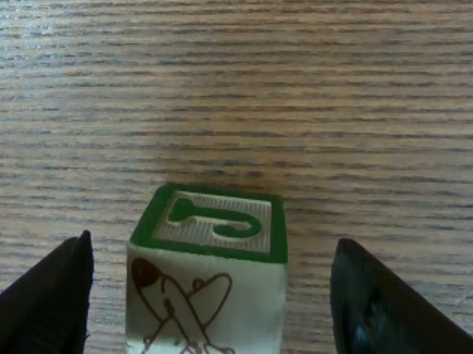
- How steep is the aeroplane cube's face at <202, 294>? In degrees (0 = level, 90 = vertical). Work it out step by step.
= Normal (right, down, forward): [-0.02, 0.32, -0.95]
Up: [-0.08, 0.36, -0.93]
Result: 4°
